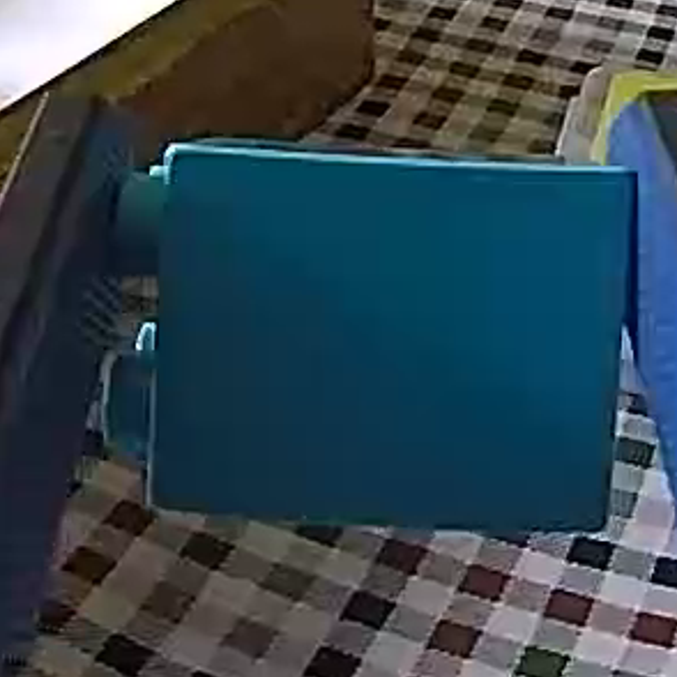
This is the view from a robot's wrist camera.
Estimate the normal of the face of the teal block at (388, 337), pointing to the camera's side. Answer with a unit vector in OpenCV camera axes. x=-0.03, y=0.27, z=-0.96
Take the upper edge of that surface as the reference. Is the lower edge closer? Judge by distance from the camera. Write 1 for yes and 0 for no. 0
